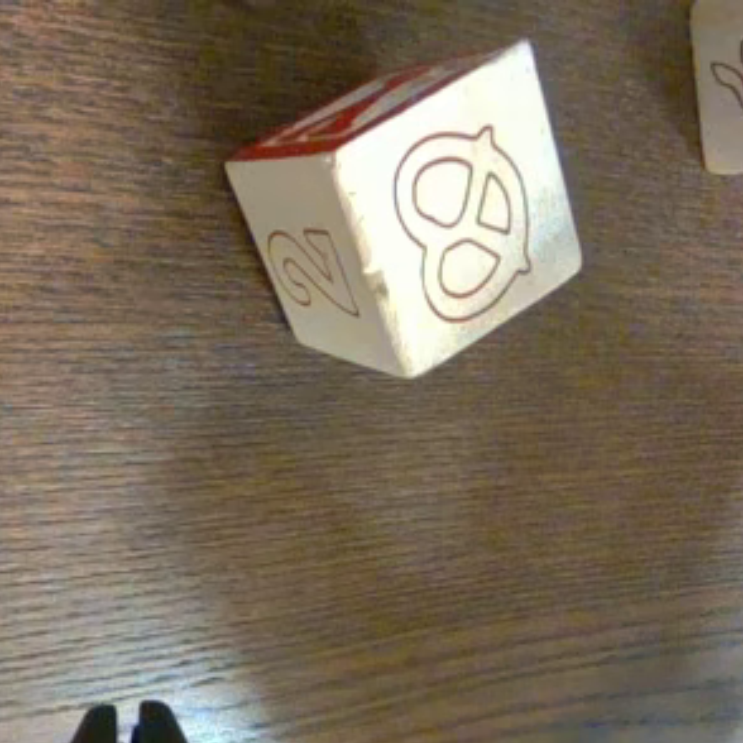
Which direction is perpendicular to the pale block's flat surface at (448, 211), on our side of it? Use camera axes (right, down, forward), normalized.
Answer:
x=0.53, y=0.20, z=-0.82
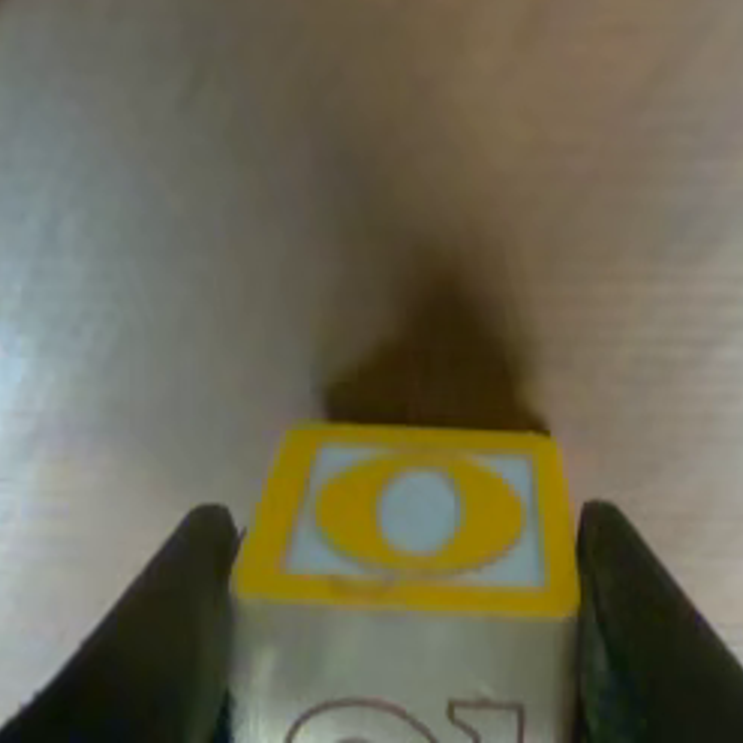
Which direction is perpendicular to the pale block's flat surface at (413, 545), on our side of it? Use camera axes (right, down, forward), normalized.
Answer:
x=-0.01, y=-0.86, z=-0.51
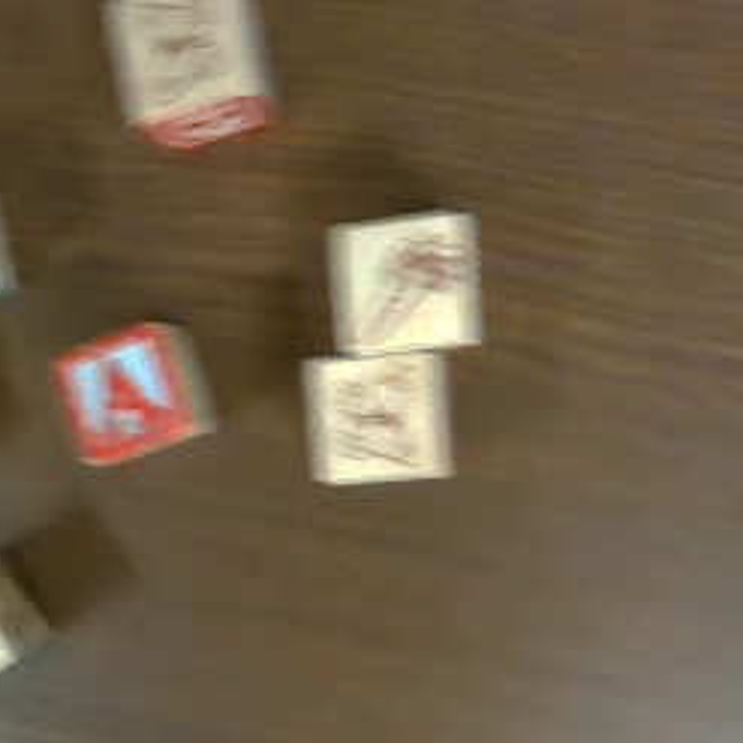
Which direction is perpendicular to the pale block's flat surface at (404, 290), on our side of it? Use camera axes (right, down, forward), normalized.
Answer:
x=-0.07, y=0.00, z=-1.00
